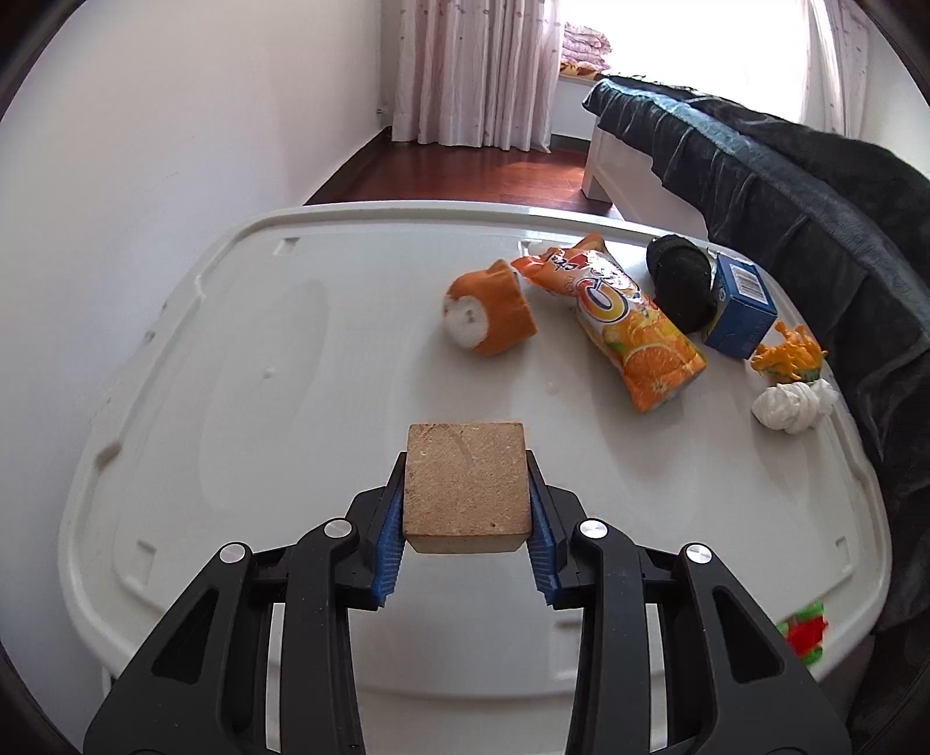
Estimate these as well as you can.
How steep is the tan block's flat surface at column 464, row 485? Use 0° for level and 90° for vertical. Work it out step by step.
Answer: Normal (right, down, forward): x=-0.04, y=-0.60, z=-0.80
Up: x=0.04, y=-0.61, z=-0.79
Result: 5 degrees
